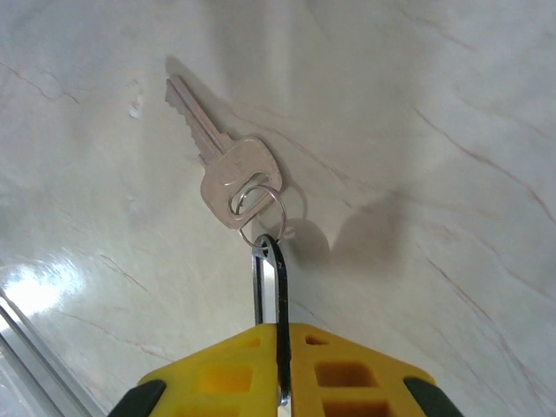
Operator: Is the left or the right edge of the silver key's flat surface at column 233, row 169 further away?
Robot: left
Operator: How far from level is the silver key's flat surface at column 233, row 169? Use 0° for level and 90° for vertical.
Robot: 5 degrees
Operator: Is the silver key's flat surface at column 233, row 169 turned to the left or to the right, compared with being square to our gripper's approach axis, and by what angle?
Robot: 36 degrees left
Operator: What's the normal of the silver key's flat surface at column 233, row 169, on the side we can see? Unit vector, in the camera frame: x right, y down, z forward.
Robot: [-0.58, 0.11, -0.81]
